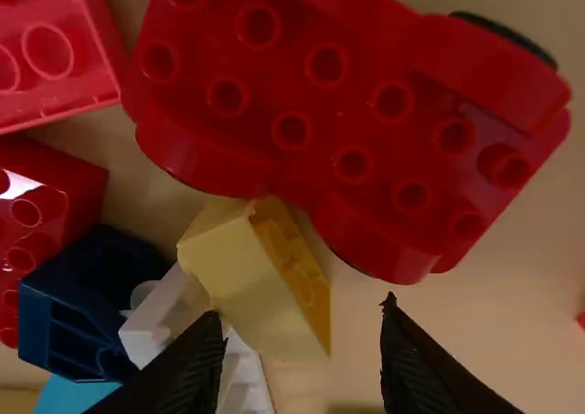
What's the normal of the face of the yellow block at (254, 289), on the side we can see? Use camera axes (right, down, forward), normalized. (-0.11, 0.40, -0.91)
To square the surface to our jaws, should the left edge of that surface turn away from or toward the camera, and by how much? Turn it 5 deg toward the camera
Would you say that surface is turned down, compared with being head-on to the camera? Yes
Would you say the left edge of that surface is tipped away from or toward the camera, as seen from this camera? Away
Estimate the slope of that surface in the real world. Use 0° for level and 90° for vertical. 1 deg
